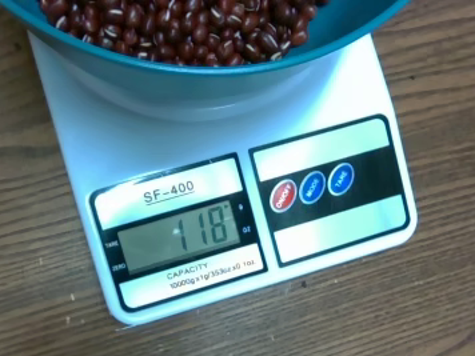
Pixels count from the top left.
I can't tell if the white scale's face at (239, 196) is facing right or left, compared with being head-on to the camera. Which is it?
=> right
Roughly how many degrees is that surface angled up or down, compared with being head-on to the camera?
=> up by 3 degrees
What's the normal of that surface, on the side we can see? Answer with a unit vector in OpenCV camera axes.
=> x=0.21, y=-0.10, z=-0.97
